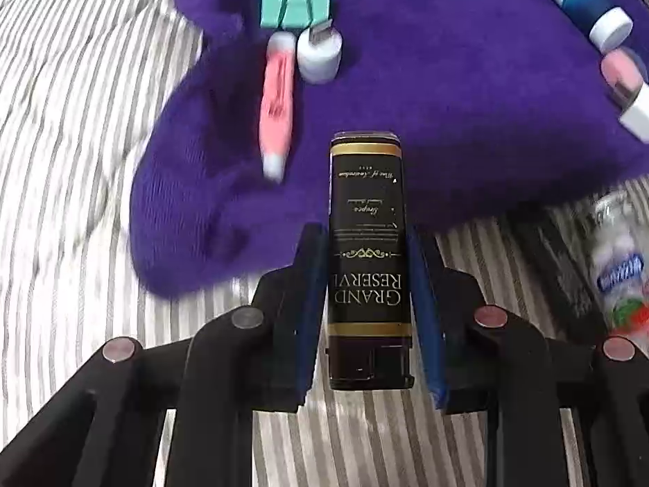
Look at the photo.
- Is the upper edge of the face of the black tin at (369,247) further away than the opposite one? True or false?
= True
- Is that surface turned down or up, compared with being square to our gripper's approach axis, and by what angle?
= 45° up
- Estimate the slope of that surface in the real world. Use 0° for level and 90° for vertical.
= 5°
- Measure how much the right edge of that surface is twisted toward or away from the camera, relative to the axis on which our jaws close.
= 3° away
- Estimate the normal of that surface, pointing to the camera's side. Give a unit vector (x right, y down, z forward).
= [-0.03, -0.25, -0.97]
